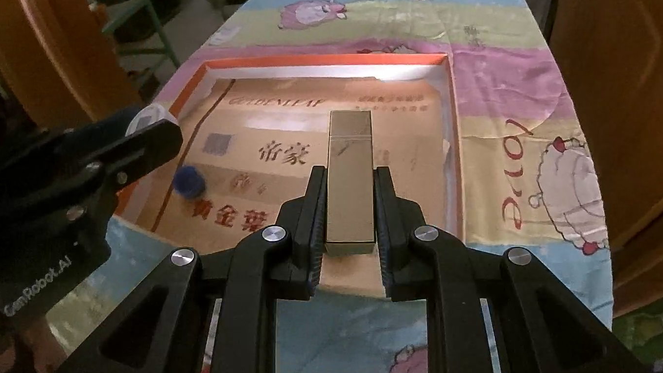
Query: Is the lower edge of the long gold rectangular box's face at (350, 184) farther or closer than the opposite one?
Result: Closer
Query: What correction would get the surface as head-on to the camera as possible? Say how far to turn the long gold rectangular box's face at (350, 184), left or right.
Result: 0°
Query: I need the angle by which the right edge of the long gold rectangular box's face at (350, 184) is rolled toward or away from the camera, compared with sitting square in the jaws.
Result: 0°
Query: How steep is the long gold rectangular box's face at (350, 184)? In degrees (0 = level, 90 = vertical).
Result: 8°
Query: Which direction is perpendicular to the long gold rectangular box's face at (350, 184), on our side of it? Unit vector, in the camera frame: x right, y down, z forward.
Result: (-0.05, -0.46, -0.88)
